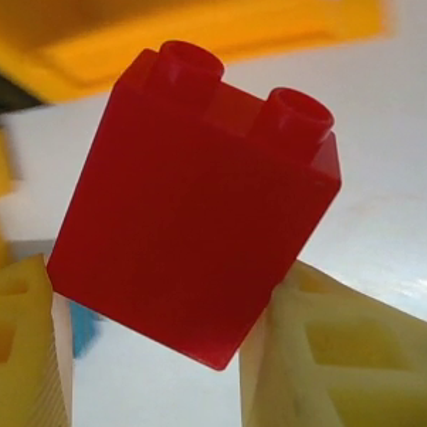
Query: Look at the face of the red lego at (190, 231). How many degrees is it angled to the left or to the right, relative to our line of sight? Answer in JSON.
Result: {"direction": "left", "degrees": 10}
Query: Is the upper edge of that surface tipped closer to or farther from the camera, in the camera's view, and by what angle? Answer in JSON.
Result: {"direction": "closer", "degrees": 33}
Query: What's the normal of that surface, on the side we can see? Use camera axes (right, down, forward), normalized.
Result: (-0.11, 0.52, -0.85)
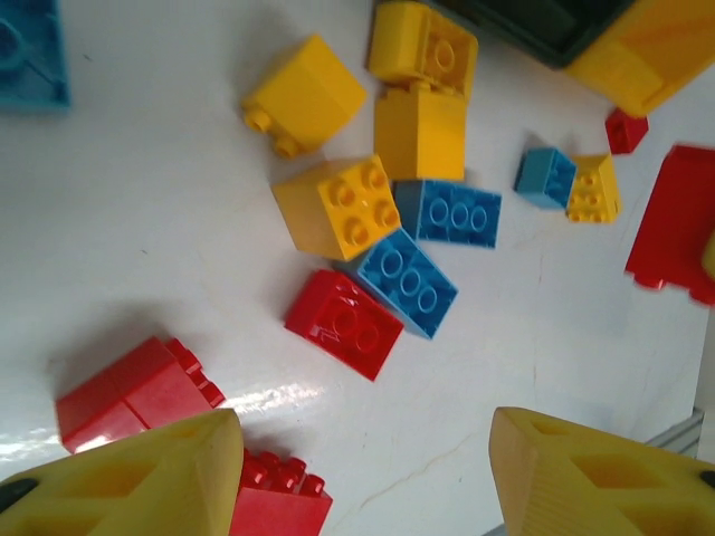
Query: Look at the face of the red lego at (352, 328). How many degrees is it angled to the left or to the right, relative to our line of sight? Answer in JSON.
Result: {"direction": "right", "degrees": 38}
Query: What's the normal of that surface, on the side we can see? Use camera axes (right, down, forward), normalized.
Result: (0.60, 0.12, -0.79)
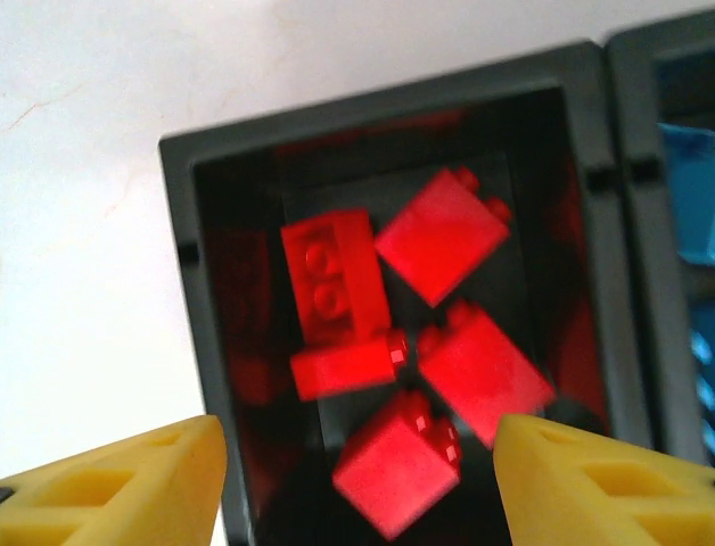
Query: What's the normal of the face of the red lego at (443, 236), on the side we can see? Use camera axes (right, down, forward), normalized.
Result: (-0.16, 0.07, -0.98)
